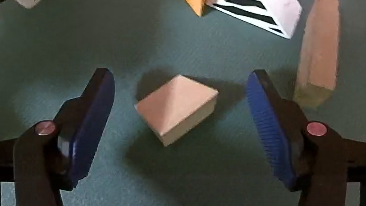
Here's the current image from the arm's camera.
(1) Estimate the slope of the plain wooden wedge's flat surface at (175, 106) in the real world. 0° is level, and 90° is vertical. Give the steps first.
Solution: Normal (right, down, forward): x=-0.12, y=-0.52, z=-0.85
Up: x=-0.02, y=-0.37, z=-0.93
Result: 11°
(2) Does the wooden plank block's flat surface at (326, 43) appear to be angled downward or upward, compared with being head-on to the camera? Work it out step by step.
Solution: Normal (right, down, forward): x=-0.03, y=-0.36, z=-0.93
Result: up
